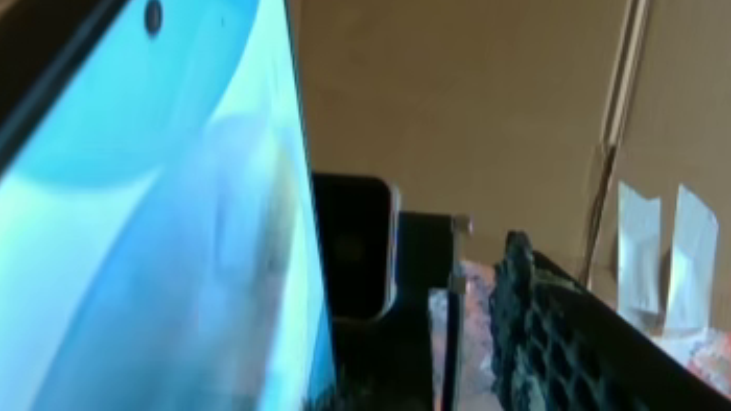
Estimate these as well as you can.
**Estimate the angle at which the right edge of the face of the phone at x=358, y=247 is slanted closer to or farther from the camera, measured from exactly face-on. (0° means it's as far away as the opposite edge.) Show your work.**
Normal (right, down, forward): [0.03, -0.11, -0.99]
Result: 1° farther.

